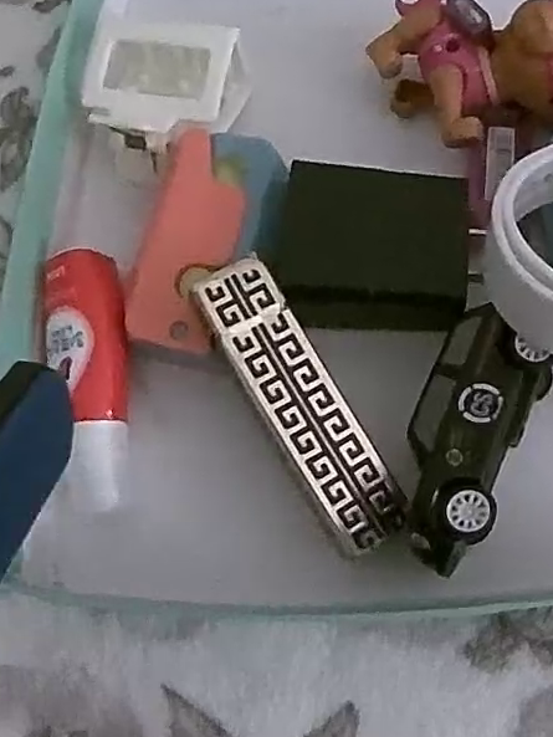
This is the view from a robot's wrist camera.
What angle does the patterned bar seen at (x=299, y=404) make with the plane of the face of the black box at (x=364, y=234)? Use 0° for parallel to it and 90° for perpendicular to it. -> 11 degrees
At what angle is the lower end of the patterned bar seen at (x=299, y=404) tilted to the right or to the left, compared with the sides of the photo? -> 33 degrees to the right
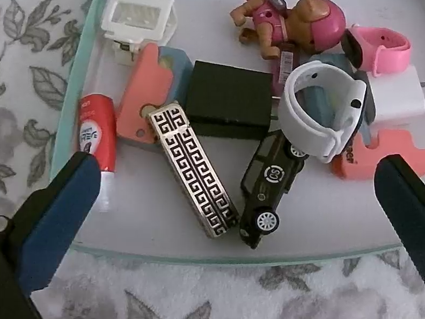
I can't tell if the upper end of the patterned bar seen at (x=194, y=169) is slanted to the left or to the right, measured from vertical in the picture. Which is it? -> To the left
